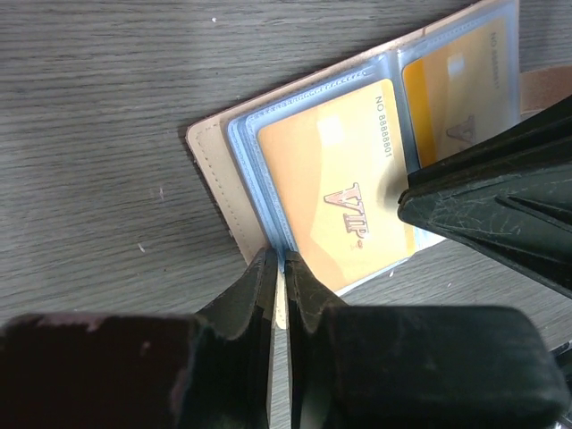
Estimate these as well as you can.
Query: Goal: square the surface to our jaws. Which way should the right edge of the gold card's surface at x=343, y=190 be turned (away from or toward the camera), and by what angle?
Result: turn it toward the camera by 17°
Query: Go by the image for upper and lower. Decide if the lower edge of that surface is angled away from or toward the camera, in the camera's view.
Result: away
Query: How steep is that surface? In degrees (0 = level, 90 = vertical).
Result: 6°
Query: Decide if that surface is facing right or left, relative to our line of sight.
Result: right
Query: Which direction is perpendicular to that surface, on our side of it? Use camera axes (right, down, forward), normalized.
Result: x=0.29, y=0.33, z=-0.90
